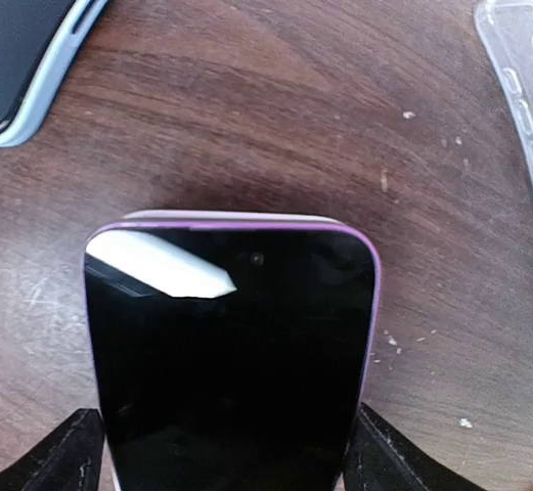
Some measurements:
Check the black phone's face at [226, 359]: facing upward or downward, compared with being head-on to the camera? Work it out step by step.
Normal (right, down, forward): x=0.12, y=0.11, z=-0.99
Result: downward
